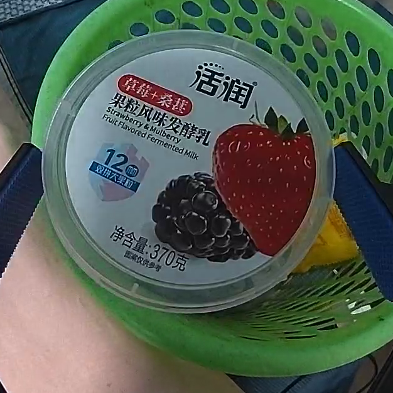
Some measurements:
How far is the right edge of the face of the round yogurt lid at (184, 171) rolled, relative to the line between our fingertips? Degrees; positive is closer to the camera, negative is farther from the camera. -3
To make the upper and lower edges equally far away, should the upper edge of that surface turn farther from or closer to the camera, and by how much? Turn it 14° closer to the camera
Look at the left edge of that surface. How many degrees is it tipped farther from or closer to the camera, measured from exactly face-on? 4° closer to the camera
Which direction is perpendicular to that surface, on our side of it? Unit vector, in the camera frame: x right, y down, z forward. x=0.09, y=-0.19, z=-0.98
